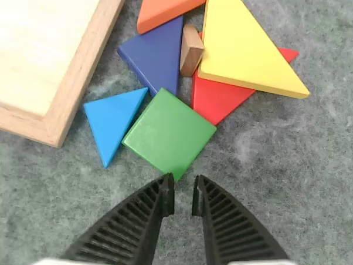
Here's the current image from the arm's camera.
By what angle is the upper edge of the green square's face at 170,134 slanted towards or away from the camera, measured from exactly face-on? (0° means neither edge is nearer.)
7° away.

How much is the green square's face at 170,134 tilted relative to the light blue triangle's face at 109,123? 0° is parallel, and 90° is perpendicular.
4°.

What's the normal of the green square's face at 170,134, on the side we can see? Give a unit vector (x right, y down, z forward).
x=0.12, y=-0.12, z=-0.99

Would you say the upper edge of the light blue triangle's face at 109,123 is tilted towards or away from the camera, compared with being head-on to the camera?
Away.

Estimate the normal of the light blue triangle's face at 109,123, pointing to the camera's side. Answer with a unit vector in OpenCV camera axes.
x=0.18, y=-0.15, z=-0.97

